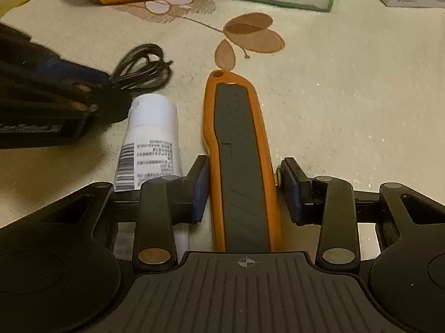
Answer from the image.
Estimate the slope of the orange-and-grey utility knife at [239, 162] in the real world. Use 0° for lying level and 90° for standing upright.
1 degree
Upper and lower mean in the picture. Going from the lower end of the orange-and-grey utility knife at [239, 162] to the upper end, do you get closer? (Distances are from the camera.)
Nope
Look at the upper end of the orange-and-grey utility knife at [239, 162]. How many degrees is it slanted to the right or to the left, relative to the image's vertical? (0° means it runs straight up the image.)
To the left by 8 degrees
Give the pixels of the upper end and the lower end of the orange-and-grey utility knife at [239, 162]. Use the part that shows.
[226, 69] and [252, 255]
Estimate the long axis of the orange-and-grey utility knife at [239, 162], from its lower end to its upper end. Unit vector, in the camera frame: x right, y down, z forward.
[-0.08, -0.85, 0.52]
